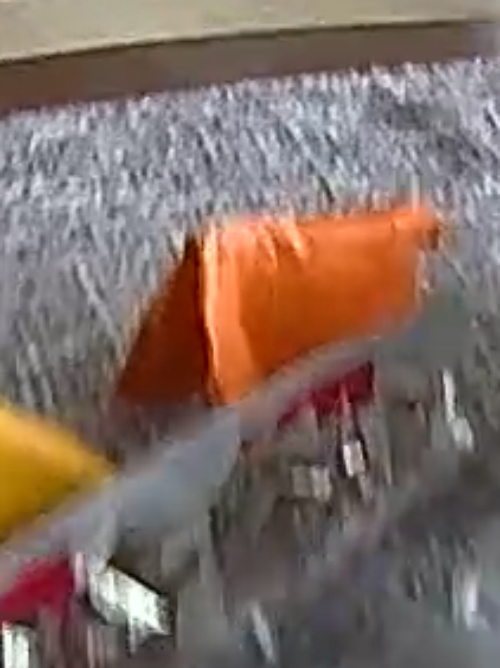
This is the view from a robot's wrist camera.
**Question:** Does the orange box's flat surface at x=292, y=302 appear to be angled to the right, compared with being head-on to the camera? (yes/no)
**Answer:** yes

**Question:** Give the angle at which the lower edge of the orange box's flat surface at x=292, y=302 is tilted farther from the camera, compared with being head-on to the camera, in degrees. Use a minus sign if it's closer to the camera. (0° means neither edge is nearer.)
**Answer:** -6

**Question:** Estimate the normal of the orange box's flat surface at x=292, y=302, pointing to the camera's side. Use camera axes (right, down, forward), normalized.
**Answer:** [0.46, -0.08, -0.88]

